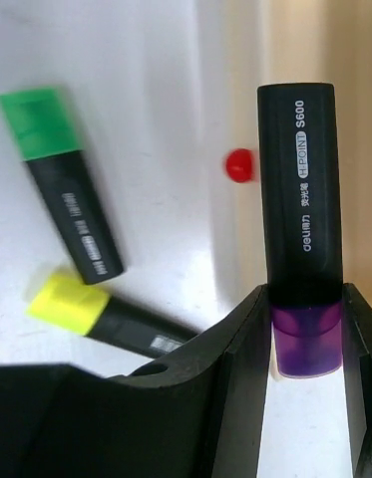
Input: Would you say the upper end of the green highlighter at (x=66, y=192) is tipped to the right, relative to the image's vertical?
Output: no
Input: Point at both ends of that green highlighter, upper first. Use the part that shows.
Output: (x=25, y=90) and (x=102, y=281)
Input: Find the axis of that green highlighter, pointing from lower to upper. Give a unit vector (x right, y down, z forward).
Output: (-0.28, -0.93, -0.25)
